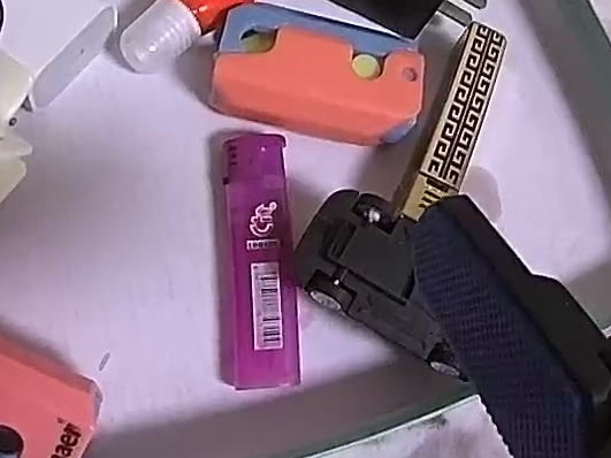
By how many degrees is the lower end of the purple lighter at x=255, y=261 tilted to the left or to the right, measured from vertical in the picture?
to the right by 4 deg

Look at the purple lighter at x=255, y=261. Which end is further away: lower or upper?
the upper end

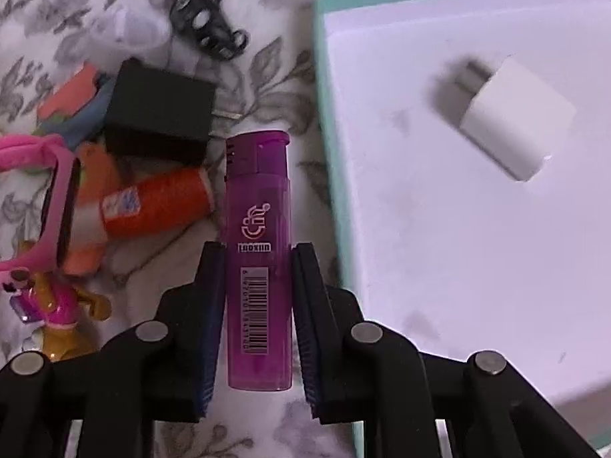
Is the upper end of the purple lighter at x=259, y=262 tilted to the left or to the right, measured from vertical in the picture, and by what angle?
to the left by 2 deg

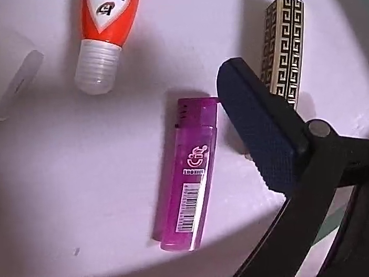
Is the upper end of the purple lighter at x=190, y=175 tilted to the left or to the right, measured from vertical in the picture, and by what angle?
to the right by 7 deg

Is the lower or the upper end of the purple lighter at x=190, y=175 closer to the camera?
the upper end

